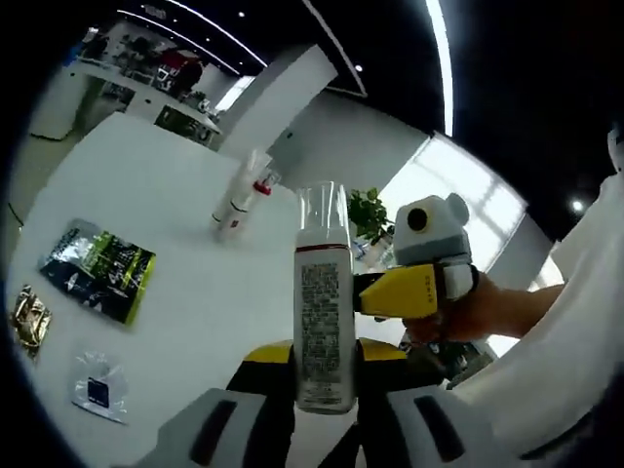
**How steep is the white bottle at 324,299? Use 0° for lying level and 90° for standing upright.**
39 deg

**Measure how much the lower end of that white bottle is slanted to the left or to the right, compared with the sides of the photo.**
0 deg

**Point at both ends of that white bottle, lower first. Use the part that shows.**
323,413 and 324,182

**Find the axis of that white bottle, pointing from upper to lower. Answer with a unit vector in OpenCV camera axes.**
(-0.02, 0.93, -0.37)

